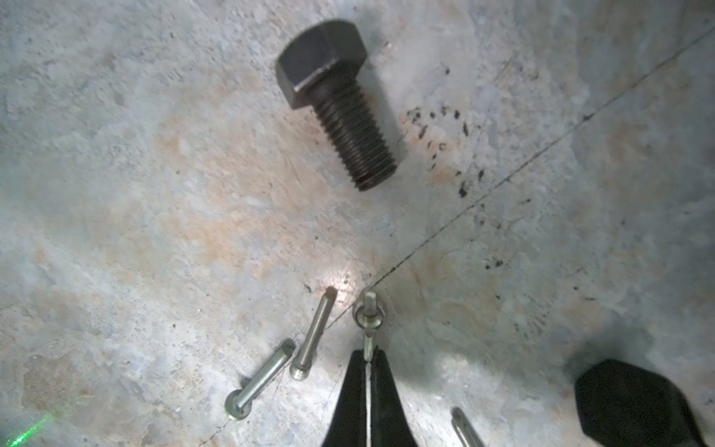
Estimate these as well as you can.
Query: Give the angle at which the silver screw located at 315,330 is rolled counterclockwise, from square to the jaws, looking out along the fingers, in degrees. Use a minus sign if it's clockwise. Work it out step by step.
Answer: Ends: upper 332,287; lower 295,380
Axis, lower to upper (right, down, forward): x=0.38, y=-0.88, z=-0.29
Fingers: x=0.02, y=-0.45, z=0.89
Result: -22
